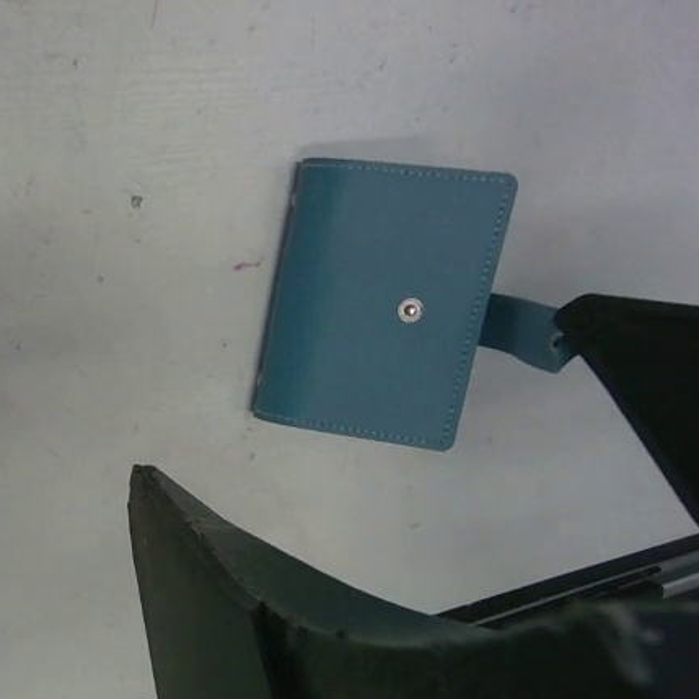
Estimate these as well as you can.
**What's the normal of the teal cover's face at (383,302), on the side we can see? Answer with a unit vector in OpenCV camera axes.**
[0.22, 0.14, -0.97]

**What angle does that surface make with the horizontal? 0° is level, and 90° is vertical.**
31°

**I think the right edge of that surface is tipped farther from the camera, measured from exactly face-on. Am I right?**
Yes

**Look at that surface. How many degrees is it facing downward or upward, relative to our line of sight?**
5° downward

